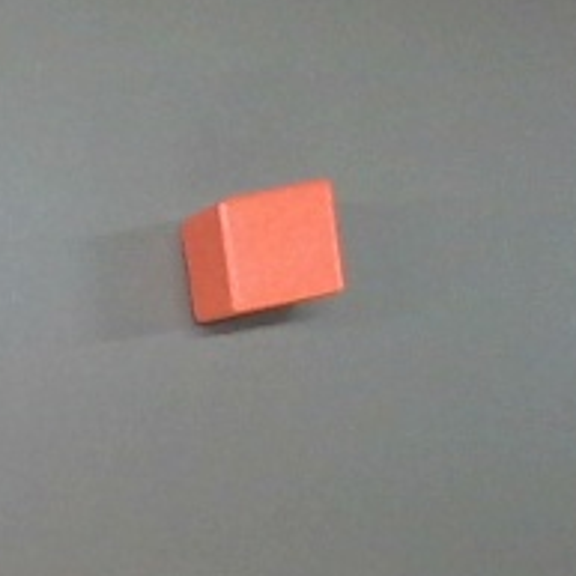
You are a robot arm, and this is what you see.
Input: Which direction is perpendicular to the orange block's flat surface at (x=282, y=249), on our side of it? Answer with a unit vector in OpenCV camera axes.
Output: (0.38, -0.09, -0.92)
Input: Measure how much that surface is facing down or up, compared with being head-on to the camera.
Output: Up by 7°
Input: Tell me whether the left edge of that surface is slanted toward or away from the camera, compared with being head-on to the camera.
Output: Toward
